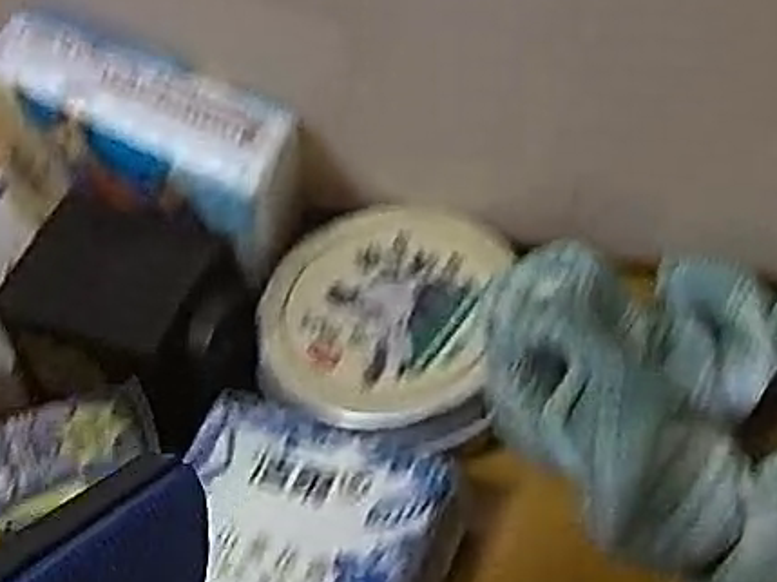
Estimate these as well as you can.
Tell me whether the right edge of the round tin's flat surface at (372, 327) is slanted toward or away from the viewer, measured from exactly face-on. Toward
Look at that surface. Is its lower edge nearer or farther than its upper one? Nearer
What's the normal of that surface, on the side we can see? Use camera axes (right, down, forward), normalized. (-0.15, -0.64, -0.75)
